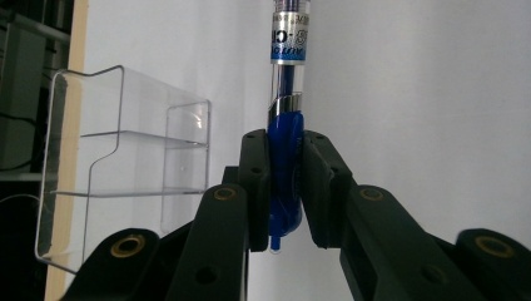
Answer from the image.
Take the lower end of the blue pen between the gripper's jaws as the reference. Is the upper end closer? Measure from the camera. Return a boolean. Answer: true
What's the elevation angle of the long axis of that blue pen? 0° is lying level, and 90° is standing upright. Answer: 19°
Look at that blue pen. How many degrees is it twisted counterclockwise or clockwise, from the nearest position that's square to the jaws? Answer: 0°
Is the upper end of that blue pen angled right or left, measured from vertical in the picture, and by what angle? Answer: 1° right
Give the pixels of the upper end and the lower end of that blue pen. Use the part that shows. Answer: (289, 0) and (284, 253)
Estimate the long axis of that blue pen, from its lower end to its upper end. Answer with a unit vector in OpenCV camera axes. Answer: x=0.00, y=-0.97, z=-0.26
